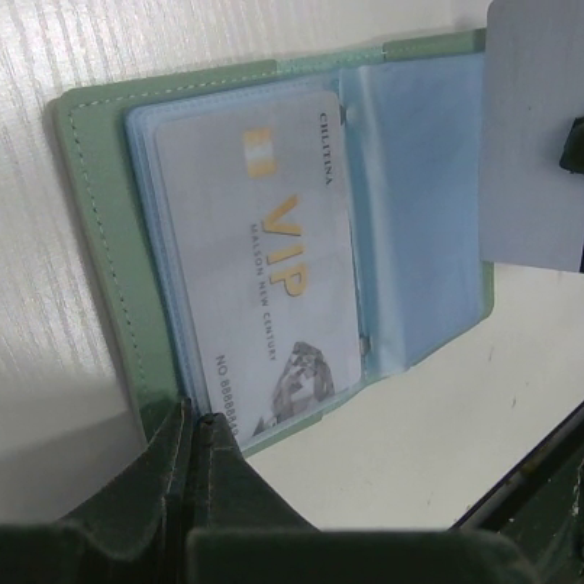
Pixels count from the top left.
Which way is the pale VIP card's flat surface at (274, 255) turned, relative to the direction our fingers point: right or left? right
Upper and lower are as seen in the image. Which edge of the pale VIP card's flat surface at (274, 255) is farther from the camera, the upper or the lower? lower
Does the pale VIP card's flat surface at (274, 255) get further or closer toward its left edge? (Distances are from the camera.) closer
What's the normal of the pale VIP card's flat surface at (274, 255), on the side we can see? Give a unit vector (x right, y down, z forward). x=0.64, y=0.16, z=-0.75
